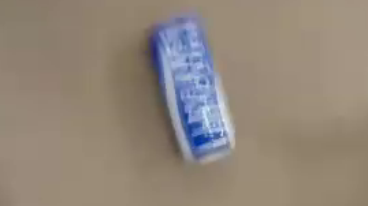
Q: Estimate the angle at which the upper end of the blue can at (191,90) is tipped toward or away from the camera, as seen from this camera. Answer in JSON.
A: {"direction": "away", "degrees": 5}
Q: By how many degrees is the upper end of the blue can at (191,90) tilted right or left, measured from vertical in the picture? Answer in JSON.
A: {"direction": "left", "degrees": 17}
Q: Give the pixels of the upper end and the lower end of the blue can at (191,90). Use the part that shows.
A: (170,19) and (213,160)
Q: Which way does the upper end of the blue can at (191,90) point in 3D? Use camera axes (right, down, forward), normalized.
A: (-0.31, -0.95, 0.07)
